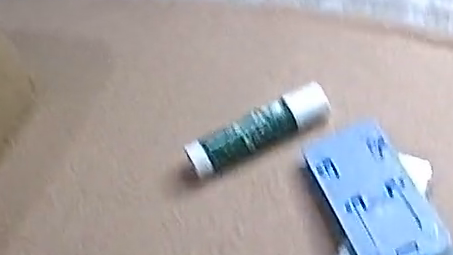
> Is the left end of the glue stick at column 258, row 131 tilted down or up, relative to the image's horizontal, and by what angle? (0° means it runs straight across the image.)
27 degrees down.
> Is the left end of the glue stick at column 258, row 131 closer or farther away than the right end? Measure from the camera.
Closer.
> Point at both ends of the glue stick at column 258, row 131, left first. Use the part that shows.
column 190, row 166 and column 326, row 96
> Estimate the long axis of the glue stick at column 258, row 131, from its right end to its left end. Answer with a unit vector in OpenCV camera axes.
(-0.87, 0.46, -0.15)
